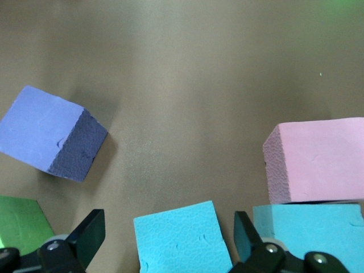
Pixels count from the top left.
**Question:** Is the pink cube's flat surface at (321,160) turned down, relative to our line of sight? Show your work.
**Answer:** Normal (right, down, forward): x=-0.13, y=-0.33, z=-0.94
Result: no

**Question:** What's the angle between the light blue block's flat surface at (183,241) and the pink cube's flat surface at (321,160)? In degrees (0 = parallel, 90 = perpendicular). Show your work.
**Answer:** Normal (right, down, forward): x=-0.01, y=-0.40, z=-0.92
Other normal: x=-0.13, y=-0.33, z=-0.94
Result: 8 degrees

